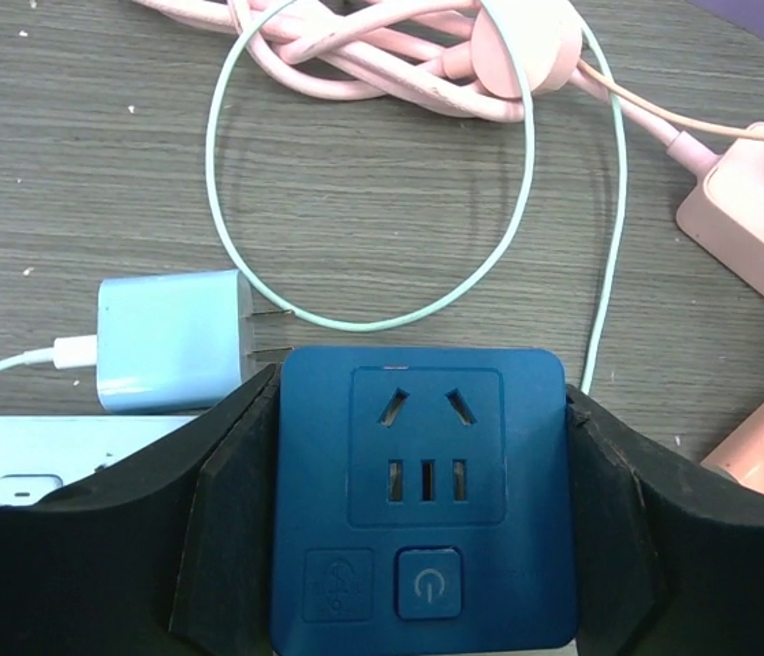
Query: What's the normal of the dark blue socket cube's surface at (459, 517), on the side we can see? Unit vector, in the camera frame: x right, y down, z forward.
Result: x=0.01, y=-0.30, z=-0.95
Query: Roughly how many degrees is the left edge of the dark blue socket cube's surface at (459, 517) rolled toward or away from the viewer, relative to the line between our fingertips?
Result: Toward by 6 deg.
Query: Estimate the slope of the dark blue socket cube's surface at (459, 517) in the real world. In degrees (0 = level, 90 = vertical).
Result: 2 deg.
